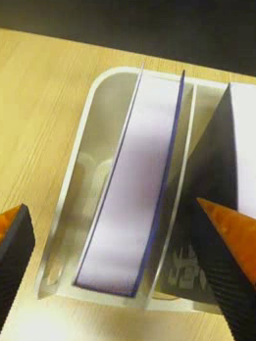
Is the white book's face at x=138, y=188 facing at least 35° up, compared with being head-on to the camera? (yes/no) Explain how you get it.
Normal (right, down, forward): x=0.13, y=-0.37, z=-0.92
Result: no
